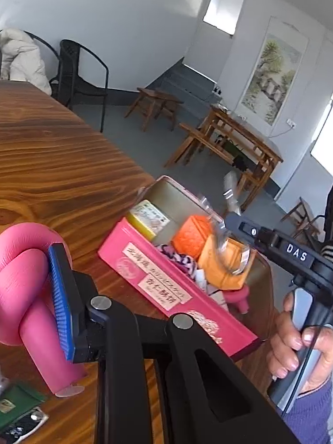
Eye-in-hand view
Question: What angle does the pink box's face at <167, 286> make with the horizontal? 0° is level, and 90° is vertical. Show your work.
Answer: Normal (right, down, forward): [-0.32, 0.42, -0.85]
Up: [0.54, -0.69, -0.49]
Result: 87 deg

